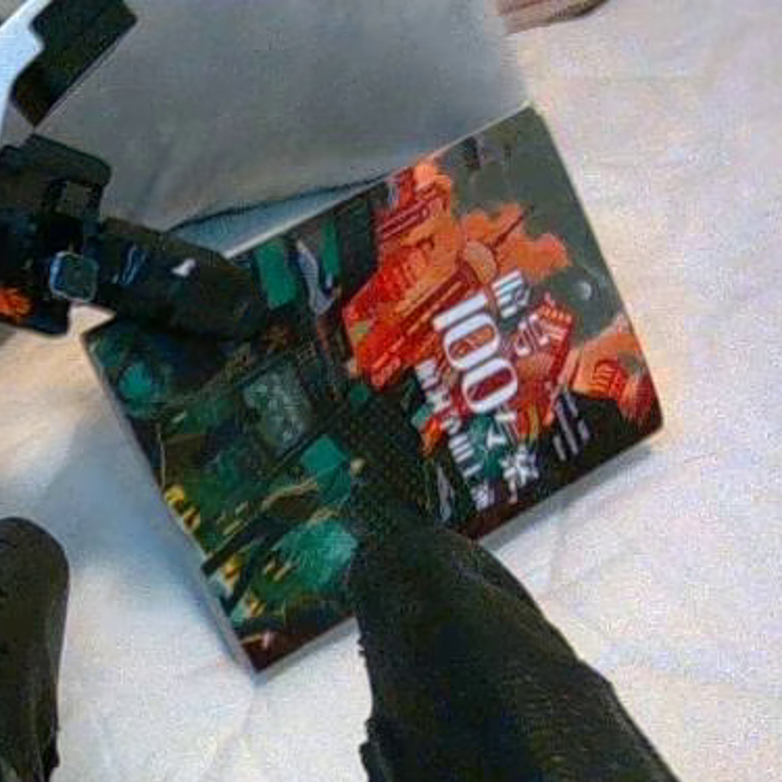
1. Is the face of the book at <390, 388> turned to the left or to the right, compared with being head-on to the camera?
right
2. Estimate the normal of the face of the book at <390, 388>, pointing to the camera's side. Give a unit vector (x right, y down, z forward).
(0.42, -0.01, -0.91)
